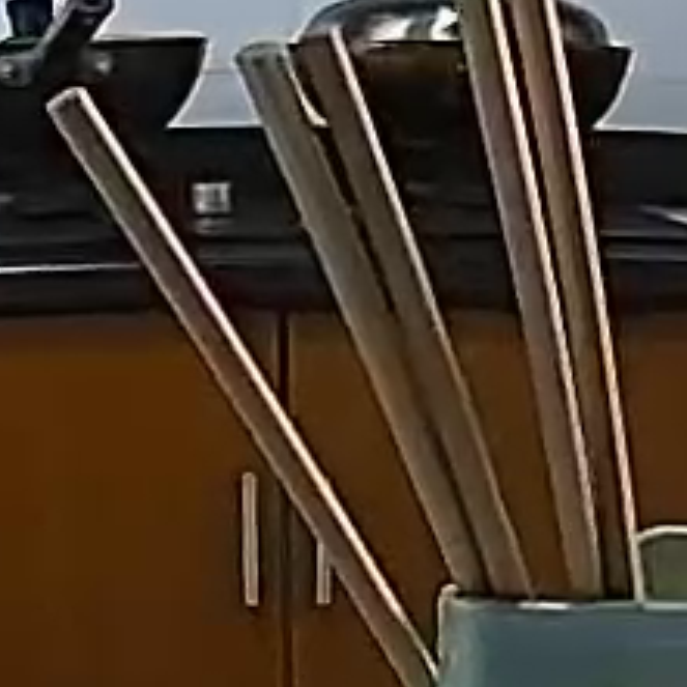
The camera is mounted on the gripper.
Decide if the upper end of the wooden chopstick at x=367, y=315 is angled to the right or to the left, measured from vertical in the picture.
to the left

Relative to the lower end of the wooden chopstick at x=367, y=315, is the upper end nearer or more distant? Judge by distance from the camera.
nearer

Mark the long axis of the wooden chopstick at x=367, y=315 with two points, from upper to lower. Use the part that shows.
x=256, y=42 and x=473, y=592

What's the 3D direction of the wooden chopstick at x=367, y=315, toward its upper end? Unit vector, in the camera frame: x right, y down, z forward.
x=-0.32, y=-0.81, z=-0.50

